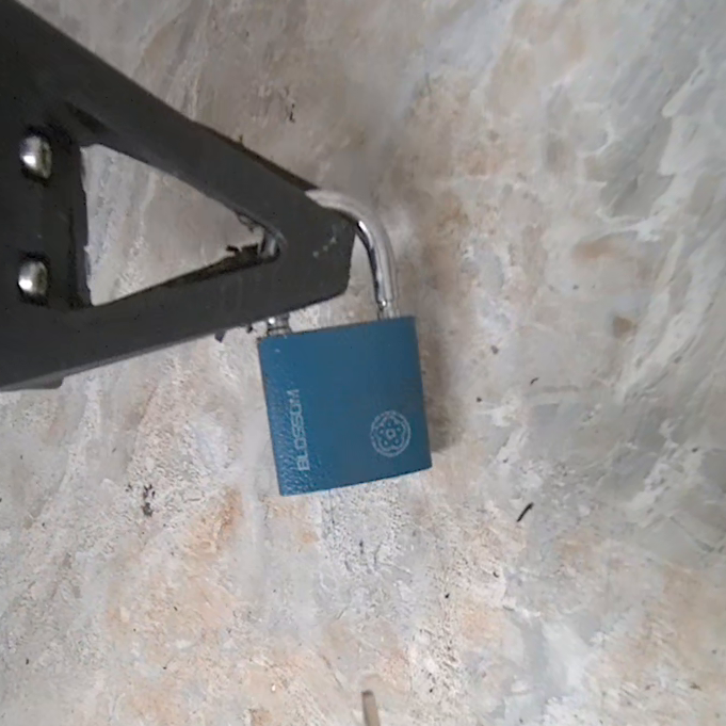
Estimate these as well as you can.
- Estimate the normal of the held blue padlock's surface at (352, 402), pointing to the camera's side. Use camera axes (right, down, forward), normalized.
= (0.24, -0.08, -0.97)
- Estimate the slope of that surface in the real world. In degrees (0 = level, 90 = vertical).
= 54 degrees.
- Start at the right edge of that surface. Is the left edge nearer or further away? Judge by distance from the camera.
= Nearer.
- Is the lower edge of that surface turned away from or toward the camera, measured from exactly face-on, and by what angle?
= 2 degrees toward.
